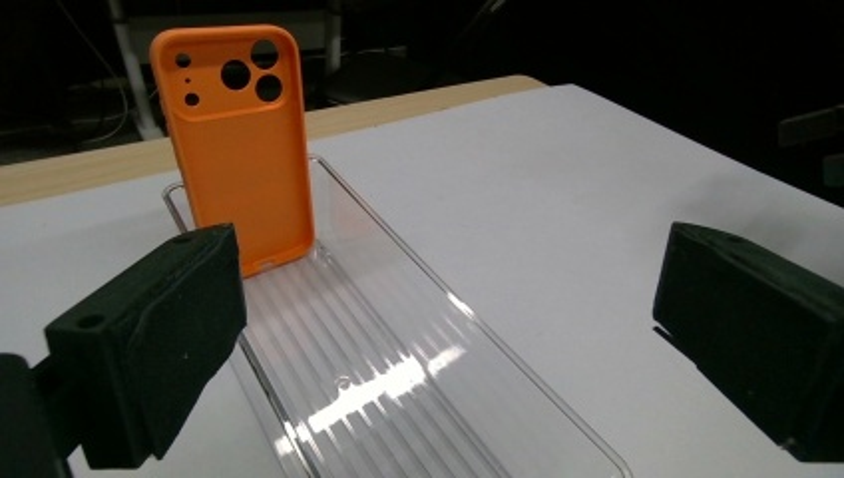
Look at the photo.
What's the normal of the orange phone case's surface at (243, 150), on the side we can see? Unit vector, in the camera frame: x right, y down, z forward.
[0.60, 0.47, -0.65]

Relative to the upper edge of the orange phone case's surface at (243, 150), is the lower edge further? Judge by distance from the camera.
yes

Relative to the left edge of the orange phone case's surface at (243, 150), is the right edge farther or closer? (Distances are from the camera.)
farther

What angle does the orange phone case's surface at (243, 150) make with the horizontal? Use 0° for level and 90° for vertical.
81 degrees

